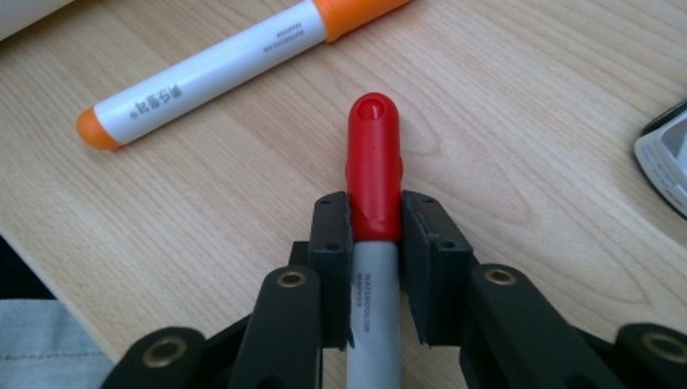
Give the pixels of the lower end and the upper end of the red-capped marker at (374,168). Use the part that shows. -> (376,241) and (371,93)
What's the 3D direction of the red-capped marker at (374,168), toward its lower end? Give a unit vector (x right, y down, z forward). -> (0.01, 0.97, -0.24)
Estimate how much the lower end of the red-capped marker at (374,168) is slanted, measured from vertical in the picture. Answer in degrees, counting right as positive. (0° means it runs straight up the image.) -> 2
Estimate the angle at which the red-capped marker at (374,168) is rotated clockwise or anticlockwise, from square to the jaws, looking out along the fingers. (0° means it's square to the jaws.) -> 1 degree anticlockwise
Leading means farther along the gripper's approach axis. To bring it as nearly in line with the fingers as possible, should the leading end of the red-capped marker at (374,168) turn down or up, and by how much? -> turn it 58 degrees down
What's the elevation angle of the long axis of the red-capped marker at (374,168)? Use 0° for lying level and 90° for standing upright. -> 0 degrees
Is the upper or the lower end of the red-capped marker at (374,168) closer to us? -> lower
